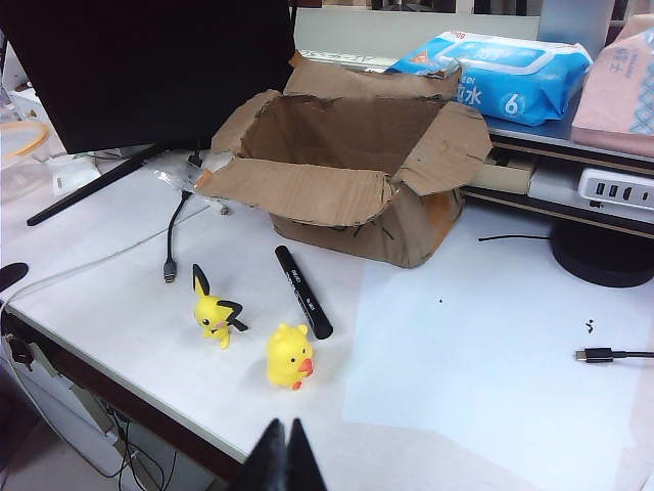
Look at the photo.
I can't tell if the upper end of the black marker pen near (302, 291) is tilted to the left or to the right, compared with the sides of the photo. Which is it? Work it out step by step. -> Ends: upper (279, 246); lower (326, 338)
Result: left
